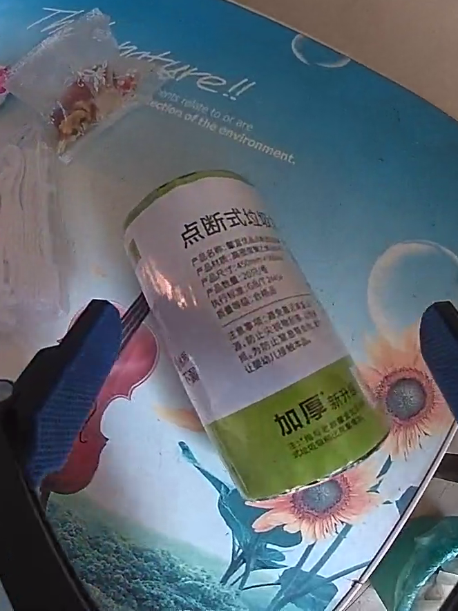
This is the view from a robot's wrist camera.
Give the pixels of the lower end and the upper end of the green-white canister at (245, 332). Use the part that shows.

(315, 482) and (181, 176)

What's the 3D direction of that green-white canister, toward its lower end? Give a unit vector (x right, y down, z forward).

(0.37, 0.90, -0.23)

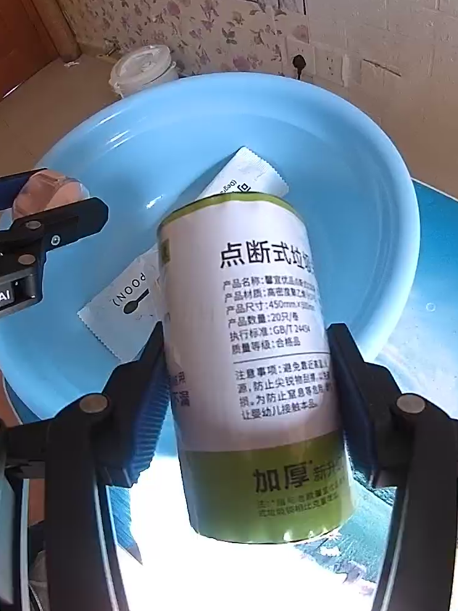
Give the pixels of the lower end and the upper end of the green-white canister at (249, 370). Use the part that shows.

(269, 545) and (231, 192)

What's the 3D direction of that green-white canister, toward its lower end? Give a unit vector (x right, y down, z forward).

(0.09, 0.97, -0.24)

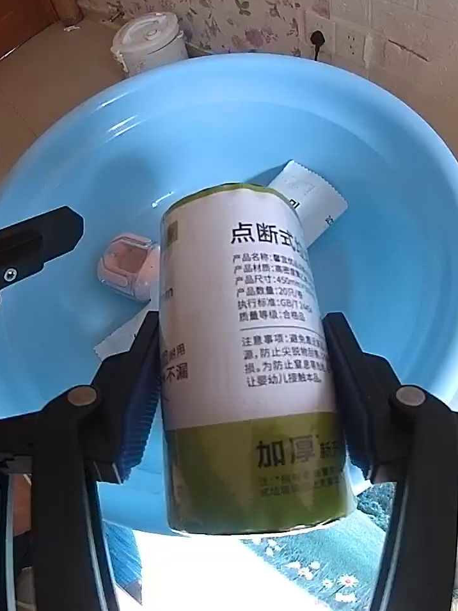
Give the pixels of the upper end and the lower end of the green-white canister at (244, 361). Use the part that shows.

(224, 184) and (266, 534)

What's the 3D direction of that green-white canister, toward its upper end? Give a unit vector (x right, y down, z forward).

(-0.10, -0.94, 0.32)

